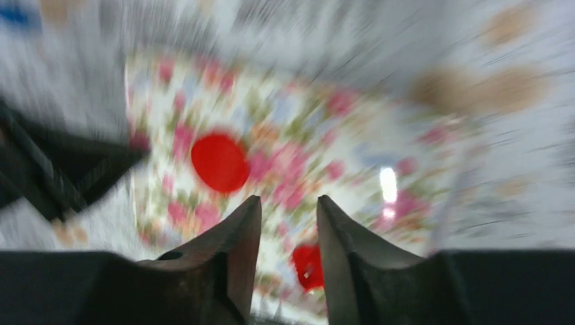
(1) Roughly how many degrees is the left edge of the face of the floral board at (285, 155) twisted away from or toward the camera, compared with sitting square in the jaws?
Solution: 19 deg away from the camera
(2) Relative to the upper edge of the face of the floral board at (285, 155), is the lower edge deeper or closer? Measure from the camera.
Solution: Deeper
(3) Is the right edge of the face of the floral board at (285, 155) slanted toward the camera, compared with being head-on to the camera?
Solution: Yes
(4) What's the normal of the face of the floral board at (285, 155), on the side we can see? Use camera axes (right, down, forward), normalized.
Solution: [-0.34, 0.31, -0.89]
